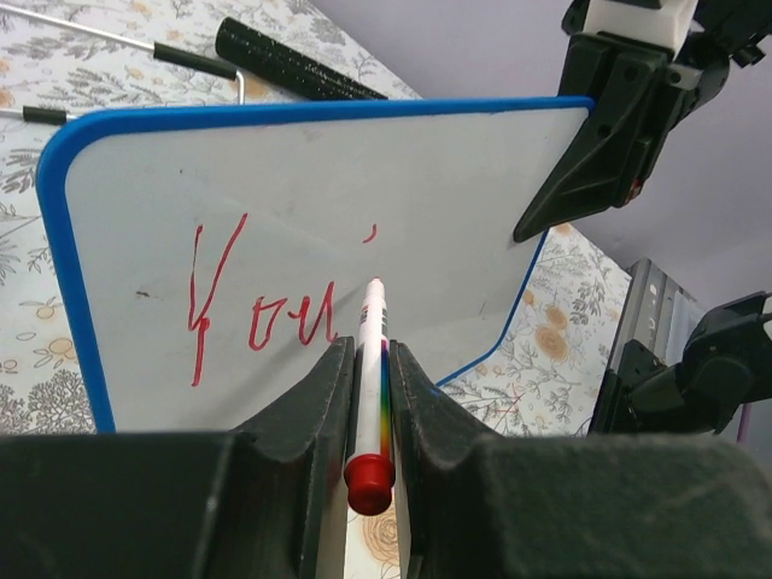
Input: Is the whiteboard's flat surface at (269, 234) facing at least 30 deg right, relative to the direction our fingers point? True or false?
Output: True
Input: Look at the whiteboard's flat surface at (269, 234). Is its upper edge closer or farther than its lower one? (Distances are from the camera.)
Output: Closer
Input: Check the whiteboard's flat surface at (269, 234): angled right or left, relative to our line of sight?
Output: Right
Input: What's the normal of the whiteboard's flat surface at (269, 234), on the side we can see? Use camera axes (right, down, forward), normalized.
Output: (0.66, 0.51, -0.55)
